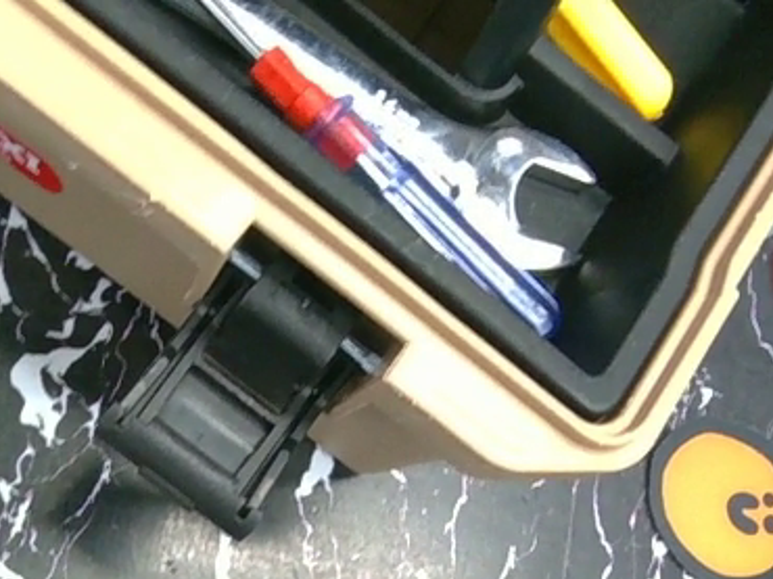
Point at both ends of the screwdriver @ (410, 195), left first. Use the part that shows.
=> (257, 59) and (558, 329)
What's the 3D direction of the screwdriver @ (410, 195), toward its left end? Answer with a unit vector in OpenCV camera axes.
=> [-0.75, -0.66, -0.02]
